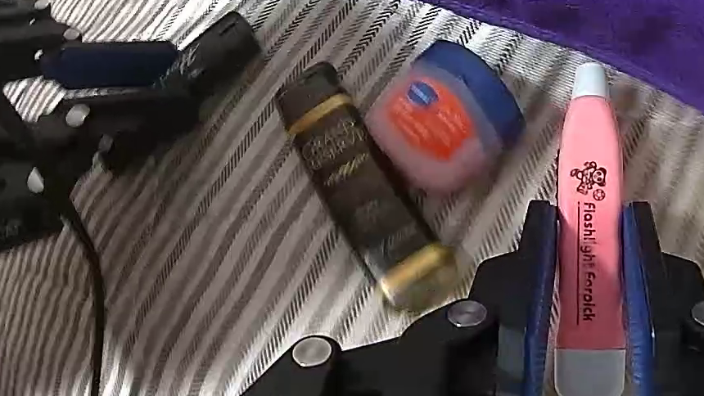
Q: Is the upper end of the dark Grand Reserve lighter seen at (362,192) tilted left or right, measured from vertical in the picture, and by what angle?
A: Left by 31 degrees
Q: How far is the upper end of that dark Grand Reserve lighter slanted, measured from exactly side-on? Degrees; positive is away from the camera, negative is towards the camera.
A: 28
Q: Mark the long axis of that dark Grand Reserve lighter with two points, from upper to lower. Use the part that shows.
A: (299,74) and (435,305)
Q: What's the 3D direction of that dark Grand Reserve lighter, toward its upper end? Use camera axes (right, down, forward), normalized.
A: x=-0.45, y=-0.78, z=0.44
